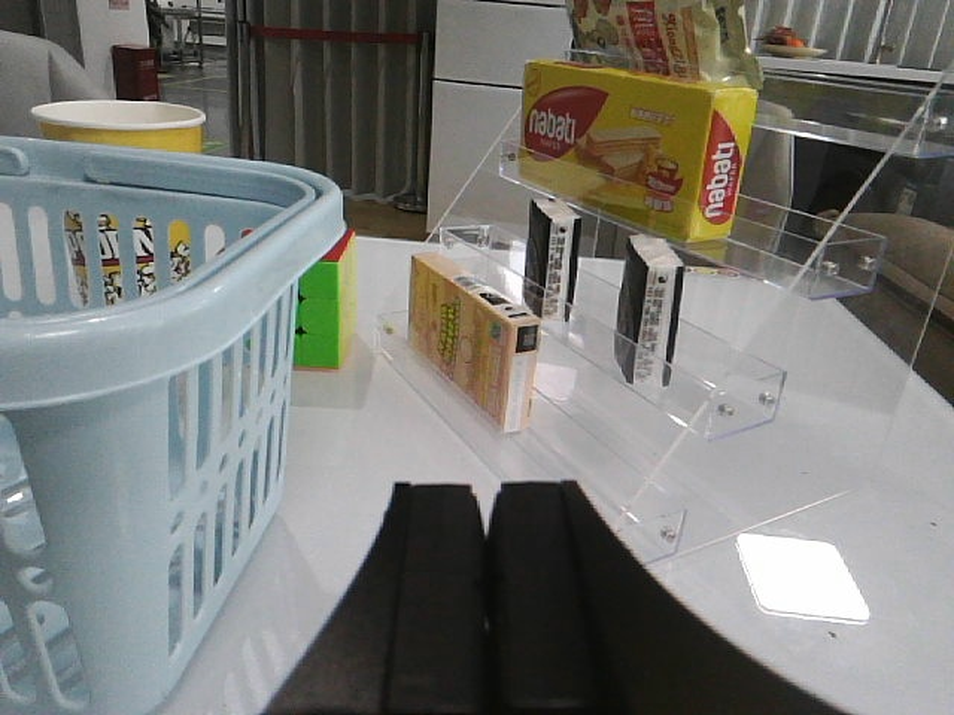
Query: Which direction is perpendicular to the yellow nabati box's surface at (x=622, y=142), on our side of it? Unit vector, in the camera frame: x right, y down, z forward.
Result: [-0.87, 0.17, -0.47]
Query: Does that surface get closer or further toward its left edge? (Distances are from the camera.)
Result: further
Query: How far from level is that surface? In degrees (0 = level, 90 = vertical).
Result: 89 deg
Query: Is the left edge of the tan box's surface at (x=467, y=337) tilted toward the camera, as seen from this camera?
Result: no
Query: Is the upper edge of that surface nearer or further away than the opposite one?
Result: nearer
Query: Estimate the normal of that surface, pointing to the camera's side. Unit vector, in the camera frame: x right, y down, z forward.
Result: [-0.87, 0.15, -0.48]
